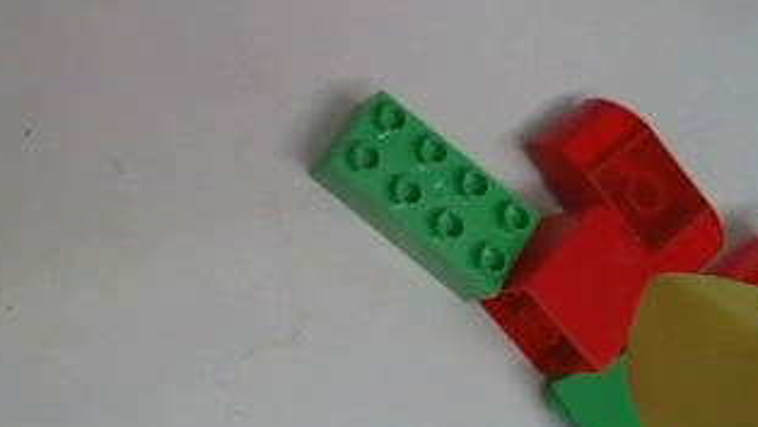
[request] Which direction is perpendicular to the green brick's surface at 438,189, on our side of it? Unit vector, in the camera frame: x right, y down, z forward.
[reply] x=0.36, y=-0.15, z=-0.92
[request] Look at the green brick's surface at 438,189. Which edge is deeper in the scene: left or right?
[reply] The right edge
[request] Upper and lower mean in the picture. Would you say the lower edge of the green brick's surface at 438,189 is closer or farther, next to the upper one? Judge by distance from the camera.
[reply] Closer
